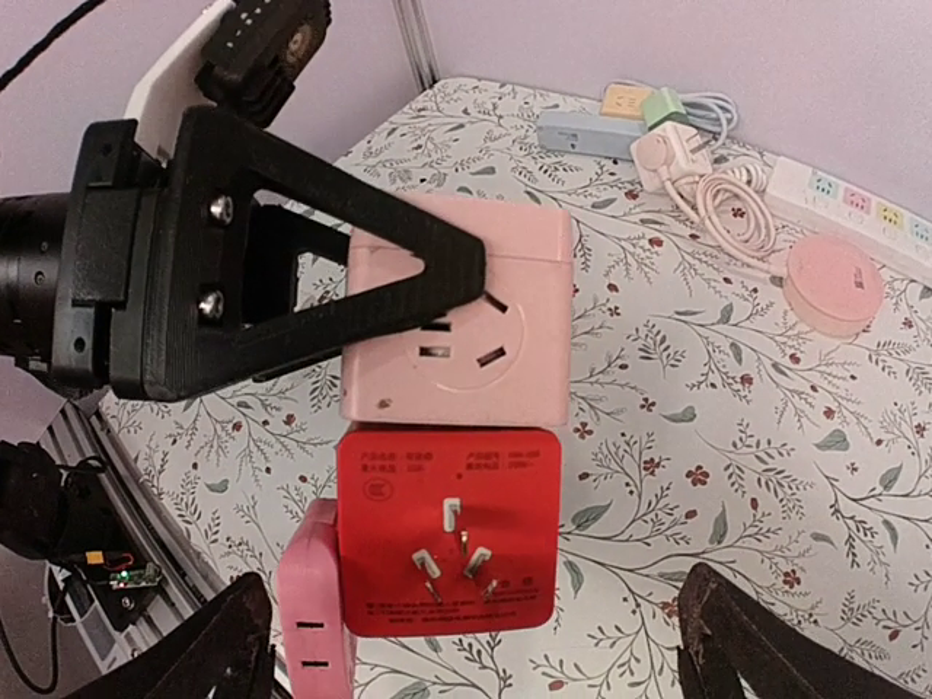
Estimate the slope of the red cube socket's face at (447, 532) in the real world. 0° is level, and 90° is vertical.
39 degrees.

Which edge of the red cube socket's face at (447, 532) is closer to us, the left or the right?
The left edge.

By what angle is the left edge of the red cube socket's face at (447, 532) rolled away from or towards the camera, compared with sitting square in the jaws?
11 degrees towards the camera.

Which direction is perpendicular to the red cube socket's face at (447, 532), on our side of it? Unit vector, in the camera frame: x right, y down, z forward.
(0.18, -0.02, -0.98)

